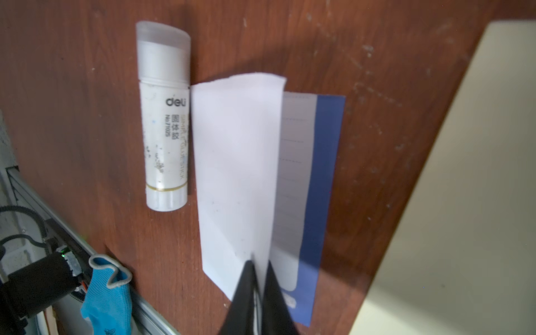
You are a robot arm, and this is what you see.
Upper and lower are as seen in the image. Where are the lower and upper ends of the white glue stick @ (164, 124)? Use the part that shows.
(167, 211) and (161, 23)
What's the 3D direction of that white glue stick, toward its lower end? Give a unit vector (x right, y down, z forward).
[-0.15, 0.92, 0.36]
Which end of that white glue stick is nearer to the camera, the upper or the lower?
Upper.
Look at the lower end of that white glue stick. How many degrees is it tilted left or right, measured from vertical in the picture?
Right by 2 degrees.
